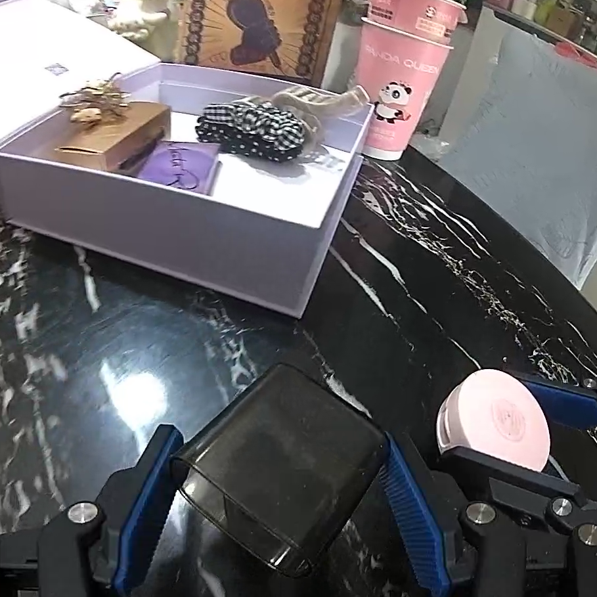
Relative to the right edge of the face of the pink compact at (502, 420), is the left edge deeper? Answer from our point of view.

No

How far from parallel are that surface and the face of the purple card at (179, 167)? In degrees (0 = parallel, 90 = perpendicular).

2°

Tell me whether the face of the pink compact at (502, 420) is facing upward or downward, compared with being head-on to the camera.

Upward

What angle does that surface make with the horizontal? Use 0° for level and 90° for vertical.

2°

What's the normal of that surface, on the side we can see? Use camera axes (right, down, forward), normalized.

(0.21, -0.66, -0.72)

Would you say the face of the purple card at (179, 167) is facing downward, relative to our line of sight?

No

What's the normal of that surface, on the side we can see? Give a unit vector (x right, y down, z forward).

(0.19, -0.68, -0.71)

